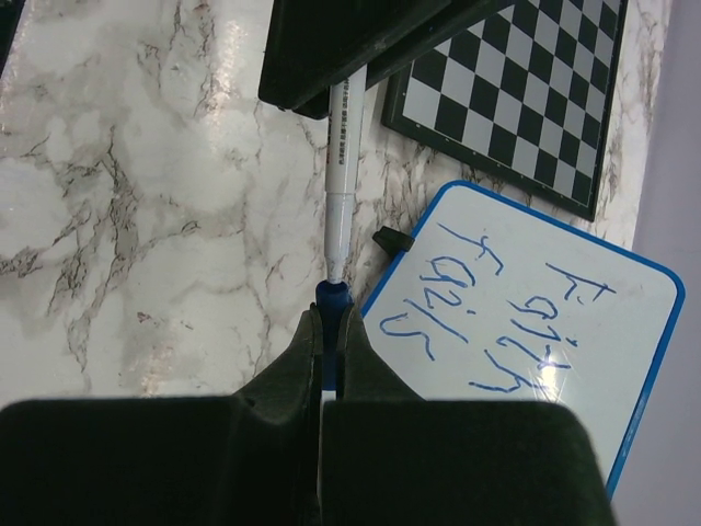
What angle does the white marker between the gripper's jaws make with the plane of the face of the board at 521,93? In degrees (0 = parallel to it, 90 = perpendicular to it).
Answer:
13°
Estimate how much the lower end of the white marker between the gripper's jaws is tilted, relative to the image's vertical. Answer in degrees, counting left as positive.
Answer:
4
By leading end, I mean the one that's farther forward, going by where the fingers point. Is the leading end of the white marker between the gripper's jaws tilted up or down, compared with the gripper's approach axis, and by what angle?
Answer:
55° up
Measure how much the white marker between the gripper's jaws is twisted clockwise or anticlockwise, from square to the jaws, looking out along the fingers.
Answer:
6° clockwise
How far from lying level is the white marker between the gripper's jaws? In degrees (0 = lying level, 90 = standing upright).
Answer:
13°
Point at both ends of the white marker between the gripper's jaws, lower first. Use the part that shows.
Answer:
334,283 and 349,64
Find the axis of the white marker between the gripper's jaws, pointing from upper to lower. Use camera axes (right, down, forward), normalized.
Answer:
[-0.08, 0.96, 0.25]
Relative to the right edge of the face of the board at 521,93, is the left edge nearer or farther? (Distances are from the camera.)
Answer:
nearer
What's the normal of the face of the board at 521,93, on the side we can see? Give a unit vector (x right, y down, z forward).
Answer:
[0.50, 0.03, -0.87]
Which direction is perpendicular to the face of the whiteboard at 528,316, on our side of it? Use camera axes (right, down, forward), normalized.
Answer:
[-0.10, -0.43, -0.90]
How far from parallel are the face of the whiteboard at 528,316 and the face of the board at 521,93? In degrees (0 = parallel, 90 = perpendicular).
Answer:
45°
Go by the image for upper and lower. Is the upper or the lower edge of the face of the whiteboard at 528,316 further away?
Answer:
the upper edge
